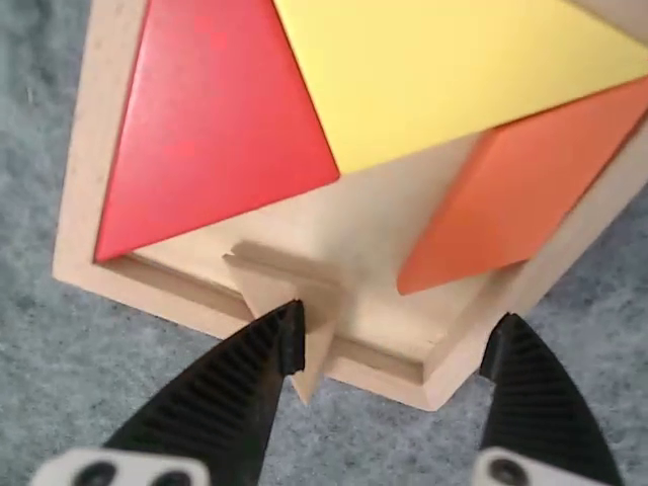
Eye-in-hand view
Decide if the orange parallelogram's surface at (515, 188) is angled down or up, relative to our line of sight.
down
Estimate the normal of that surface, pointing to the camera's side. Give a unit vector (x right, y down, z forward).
(-0.04, 0.52, -0.85)
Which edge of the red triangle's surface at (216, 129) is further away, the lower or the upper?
lower
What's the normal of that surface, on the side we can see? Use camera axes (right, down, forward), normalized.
(-0.05, 0.50, -0.86)
